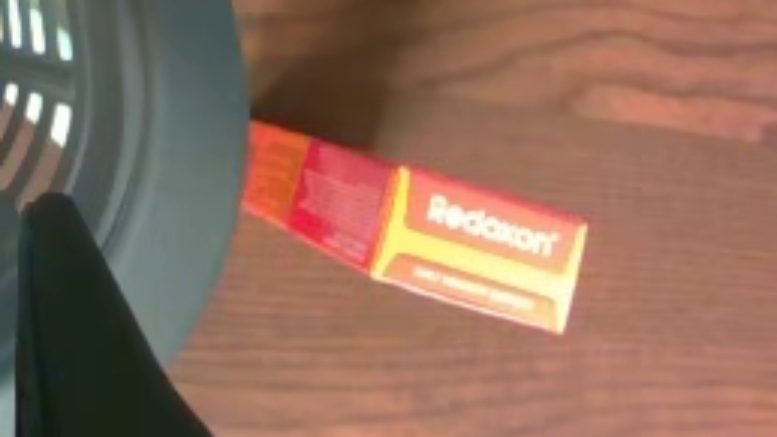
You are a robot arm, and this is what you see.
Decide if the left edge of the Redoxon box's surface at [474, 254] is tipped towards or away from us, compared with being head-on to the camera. Towards
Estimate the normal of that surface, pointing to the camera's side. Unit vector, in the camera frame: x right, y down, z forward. (0.47, 0.19, -0.86)
